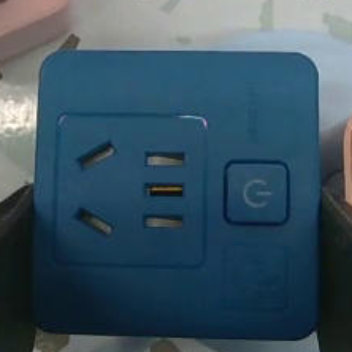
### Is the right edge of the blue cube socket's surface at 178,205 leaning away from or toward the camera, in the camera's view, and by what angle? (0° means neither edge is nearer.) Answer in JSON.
{"direction": "toward", "degrees": 3}

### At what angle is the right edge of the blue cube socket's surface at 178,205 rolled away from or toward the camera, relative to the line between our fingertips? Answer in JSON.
{"direction": "toward", "degrees": 2}

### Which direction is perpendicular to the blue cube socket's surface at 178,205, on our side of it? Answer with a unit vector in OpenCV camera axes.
[-0.05, -0.04, -1.00]

